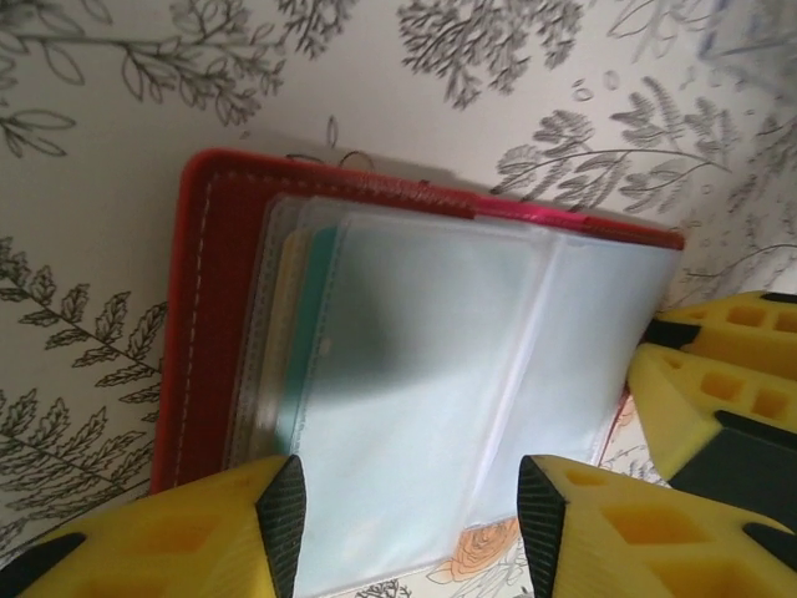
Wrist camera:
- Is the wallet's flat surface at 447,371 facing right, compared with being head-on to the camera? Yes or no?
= Yes.
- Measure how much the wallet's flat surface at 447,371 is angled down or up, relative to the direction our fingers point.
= Down by 1 degree.
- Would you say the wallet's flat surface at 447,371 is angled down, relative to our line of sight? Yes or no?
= Yes.
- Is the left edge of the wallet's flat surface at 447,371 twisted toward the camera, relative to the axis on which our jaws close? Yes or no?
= Yes.
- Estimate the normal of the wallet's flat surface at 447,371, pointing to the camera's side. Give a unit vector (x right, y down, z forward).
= (0.54, 0.37, -0.76)
